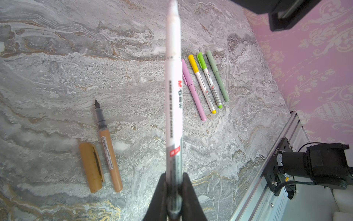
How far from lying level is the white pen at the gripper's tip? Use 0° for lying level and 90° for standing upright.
19 degrees

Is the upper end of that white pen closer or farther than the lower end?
closer

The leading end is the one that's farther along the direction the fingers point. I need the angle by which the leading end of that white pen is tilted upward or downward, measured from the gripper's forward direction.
69 degrees up

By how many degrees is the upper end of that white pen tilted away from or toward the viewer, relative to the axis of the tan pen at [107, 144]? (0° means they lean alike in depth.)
12 degrees toward

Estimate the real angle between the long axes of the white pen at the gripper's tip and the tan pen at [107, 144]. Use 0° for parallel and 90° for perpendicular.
22 degrees

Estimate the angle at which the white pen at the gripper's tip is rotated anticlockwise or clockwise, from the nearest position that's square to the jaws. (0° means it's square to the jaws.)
0 degrees

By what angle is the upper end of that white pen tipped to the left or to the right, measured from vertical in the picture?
0 degrees

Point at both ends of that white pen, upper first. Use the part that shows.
[172, 0] and [173, 219]

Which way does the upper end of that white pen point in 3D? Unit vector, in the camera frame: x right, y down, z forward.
(0.00, -0.99, -0.12)

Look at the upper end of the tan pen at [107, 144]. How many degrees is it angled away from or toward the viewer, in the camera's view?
0 degrees

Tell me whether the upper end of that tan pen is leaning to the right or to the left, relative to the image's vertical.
left

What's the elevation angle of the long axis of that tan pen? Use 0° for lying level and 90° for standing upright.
0 degrees

